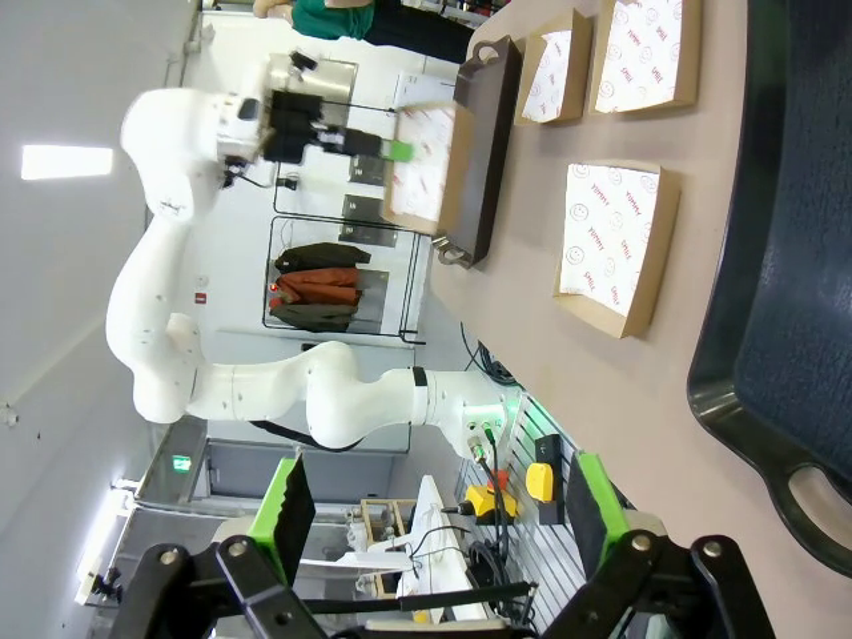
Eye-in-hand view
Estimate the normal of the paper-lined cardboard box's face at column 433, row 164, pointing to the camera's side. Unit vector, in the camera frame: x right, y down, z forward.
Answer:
x=-0.79, y=0.07, z=-0.60
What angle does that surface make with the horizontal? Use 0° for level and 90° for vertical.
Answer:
25 degrees
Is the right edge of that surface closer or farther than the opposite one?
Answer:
closer
